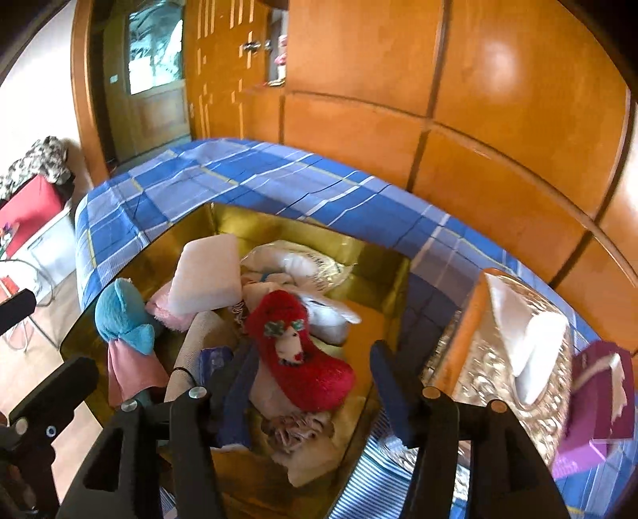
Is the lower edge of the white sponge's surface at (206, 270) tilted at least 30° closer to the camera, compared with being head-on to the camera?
yes
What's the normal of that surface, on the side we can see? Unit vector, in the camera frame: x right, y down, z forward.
x=0.03, y=-0.81, z=-0.59
